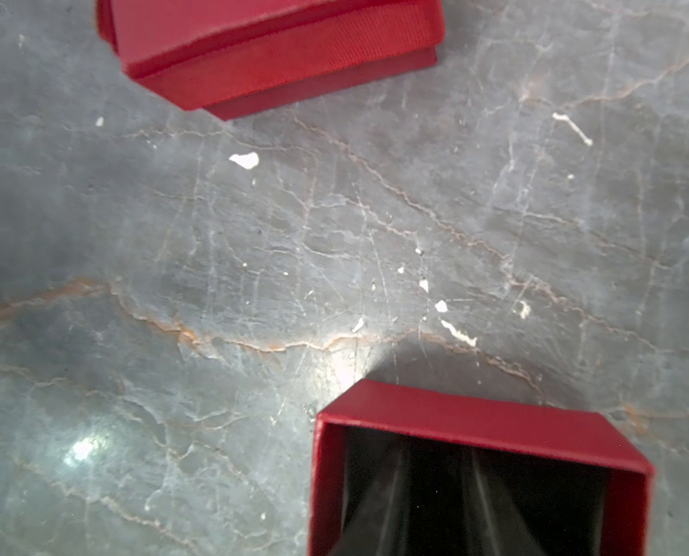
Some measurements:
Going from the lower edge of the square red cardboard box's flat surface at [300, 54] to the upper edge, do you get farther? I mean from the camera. no
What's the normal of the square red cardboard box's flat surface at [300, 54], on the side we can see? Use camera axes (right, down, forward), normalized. (0.15, 0.99, -0.07)
